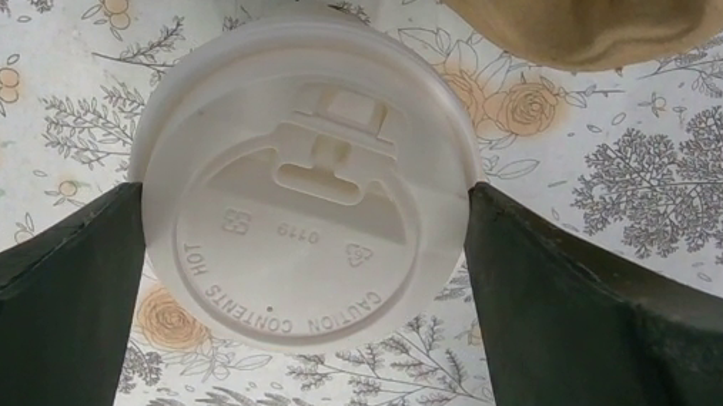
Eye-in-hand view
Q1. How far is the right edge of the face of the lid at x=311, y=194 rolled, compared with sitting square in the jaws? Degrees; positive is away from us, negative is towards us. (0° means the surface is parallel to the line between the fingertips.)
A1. 1

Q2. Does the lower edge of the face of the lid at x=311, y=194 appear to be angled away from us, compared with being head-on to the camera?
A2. Yes.

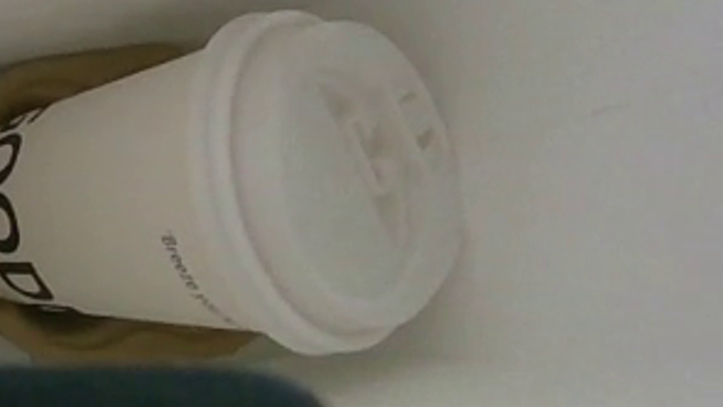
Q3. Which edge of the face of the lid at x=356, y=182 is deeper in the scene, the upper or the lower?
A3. Upper.

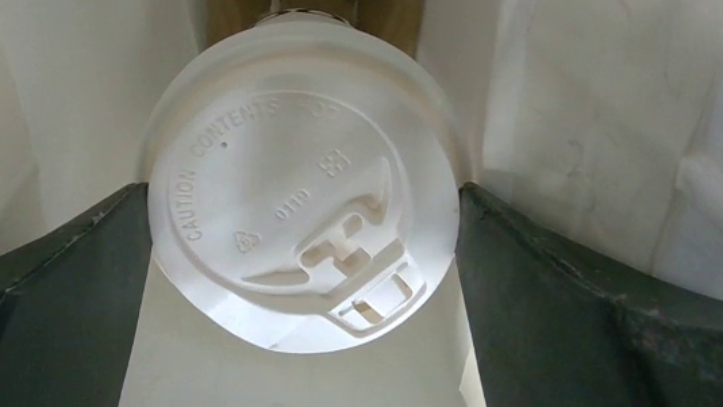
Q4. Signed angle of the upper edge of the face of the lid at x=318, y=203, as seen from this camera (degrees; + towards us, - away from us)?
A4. 24

